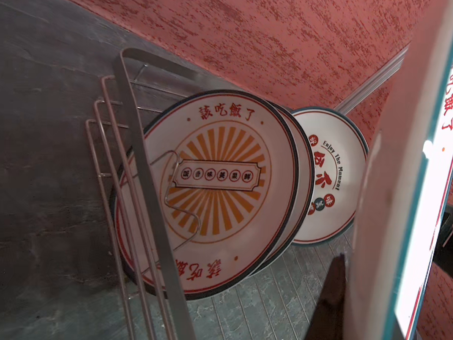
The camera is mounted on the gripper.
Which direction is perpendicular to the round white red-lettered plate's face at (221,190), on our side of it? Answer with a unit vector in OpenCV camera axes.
[-0.48, -0.22, -0.85]
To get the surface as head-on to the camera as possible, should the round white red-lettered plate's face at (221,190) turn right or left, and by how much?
turn it right by 30°
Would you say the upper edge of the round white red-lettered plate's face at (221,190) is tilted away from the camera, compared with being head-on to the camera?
yes
